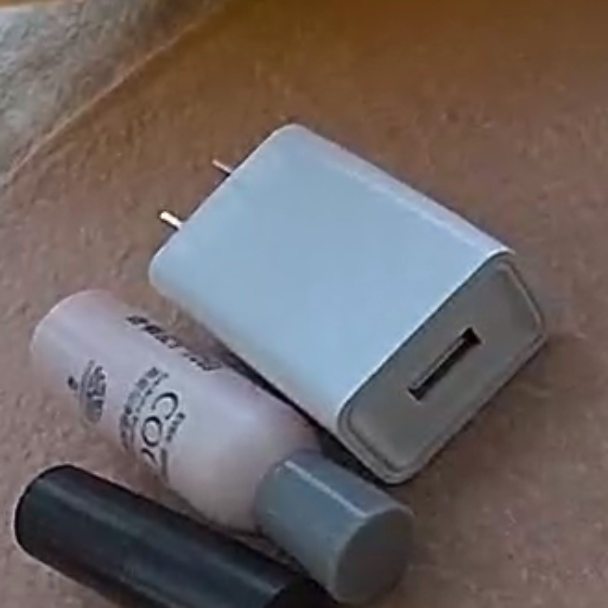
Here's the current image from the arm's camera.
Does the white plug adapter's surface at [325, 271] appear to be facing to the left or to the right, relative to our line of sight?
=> To the left
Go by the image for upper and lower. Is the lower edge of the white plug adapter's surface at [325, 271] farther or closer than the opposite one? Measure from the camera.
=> Closer
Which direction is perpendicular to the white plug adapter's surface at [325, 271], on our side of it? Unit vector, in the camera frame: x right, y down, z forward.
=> (-0.45, -0.51, -0.73)
